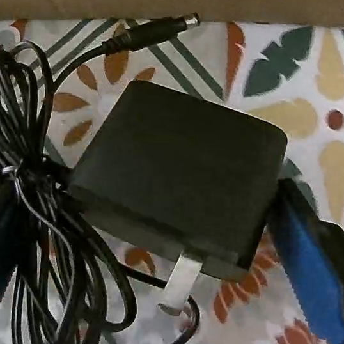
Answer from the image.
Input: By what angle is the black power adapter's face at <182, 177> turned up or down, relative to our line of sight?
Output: up by 10°
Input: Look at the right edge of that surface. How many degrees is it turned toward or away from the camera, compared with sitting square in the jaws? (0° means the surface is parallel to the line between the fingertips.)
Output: toward the camera by 3°
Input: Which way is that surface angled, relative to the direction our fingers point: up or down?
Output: up
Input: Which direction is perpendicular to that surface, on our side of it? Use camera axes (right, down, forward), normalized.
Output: (0.01, -0.19, -0.98)
